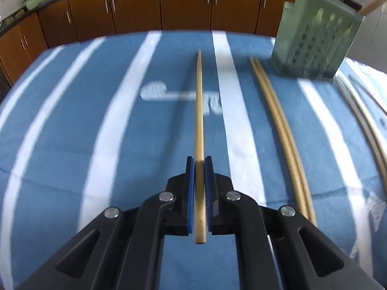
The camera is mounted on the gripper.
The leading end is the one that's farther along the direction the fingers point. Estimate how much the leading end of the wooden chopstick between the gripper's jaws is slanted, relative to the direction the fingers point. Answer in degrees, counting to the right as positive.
0
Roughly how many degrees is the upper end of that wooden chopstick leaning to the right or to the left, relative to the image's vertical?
1° left
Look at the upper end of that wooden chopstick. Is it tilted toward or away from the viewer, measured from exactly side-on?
away
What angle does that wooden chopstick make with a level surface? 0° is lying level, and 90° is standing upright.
3°
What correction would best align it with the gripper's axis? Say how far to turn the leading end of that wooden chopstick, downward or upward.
turn it 32° down
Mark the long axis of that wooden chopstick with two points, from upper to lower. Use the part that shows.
(198, 50) and (200, 243)
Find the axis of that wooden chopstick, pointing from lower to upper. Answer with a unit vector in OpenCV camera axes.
x=0.01, y=-0.82, z=0.57
